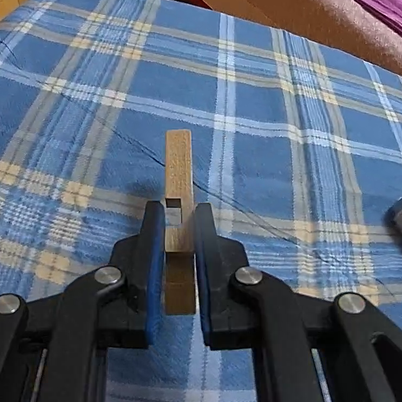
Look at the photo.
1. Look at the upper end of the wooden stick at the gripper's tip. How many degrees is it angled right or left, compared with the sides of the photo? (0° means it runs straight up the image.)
1° left
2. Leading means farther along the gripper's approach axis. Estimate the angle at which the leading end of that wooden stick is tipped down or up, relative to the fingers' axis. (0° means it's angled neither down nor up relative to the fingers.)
43° up
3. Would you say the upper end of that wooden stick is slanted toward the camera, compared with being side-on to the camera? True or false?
false
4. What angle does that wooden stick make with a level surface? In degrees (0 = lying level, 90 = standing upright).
10°
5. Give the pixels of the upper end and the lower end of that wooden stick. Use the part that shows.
x=177, y=130 and x=182, y=314
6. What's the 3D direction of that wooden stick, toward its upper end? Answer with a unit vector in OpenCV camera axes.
x=-0.05, y=-0.94, z=0.32
